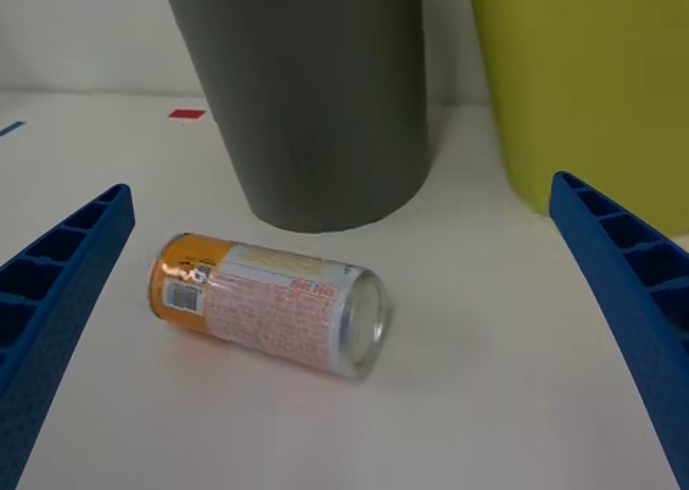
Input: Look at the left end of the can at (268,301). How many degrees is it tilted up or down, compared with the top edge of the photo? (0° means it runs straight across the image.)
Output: 16 degrees up
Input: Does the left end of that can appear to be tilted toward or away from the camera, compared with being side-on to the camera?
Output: away from the camera
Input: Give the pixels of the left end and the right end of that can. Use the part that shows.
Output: (152,268) and (384,334)
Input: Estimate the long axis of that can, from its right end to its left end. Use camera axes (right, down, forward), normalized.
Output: x=-0.89, y=-0.17, z=0.43
